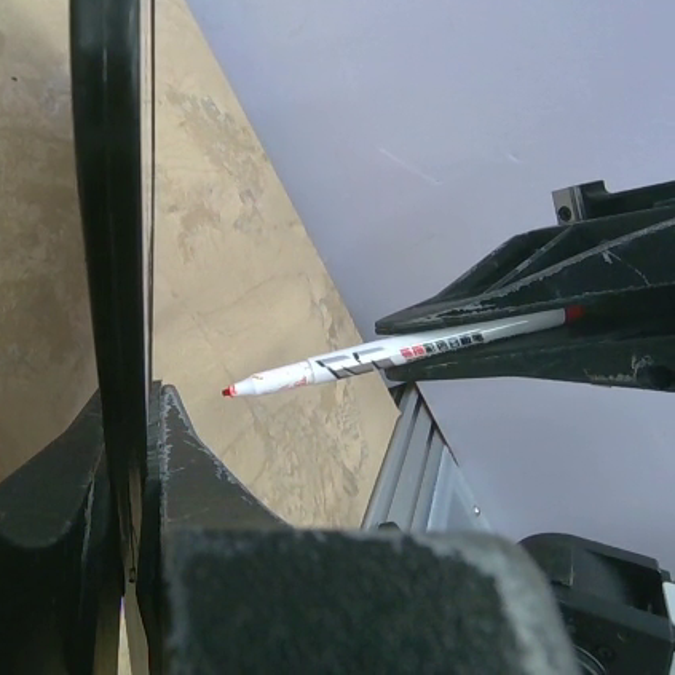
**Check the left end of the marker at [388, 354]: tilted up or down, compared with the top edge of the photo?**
down

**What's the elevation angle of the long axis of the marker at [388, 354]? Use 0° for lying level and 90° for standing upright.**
55°

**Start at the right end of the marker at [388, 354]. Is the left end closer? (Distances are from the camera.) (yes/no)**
yes

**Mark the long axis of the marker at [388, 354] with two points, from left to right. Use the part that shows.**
[221, 391] and [582, 309]

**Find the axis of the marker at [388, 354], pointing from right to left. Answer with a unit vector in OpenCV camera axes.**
x=-0.95, y=0.23, z=-0.21

